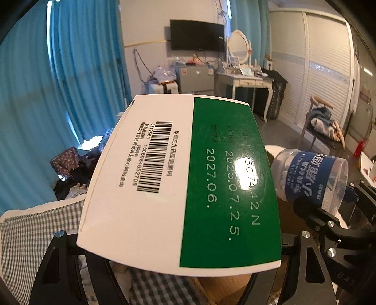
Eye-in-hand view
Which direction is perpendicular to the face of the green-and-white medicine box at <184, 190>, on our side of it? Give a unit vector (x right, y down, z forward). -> [0.03, -0.61, -0.79]
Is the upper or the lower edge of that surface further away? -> Upper
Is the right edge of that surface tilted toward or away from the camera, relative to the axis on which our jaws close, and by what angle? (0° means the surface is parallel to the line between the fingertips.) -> 1° toward
